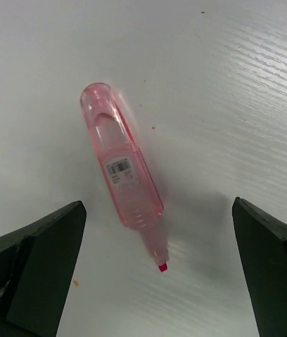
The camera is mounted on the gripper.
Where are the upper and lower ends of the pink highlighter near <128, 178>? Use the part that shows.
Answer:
<89, 85> and <167, 269>
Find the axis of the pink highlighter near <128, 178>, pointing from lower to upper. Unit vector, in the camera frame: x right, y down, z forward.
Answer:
[-0.38, -0.92, -0.08]
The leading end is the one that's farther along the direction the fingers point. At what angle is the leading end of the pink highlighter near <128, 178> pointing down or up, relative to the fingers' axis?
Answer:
up by 47°
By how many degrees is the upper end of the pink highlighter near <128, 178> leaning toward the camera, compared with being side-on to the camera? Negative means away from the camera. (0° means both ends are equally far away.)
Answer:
6
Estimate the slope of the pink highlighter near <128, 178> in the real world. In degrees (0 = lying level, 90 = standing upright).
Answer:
0°
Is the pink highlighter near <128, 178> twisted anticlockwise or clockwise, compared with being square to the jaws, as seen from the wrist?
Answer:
anticlockwise
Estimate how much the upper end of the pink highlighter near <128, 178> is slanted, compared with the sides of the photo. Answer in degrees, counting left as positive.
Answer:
23
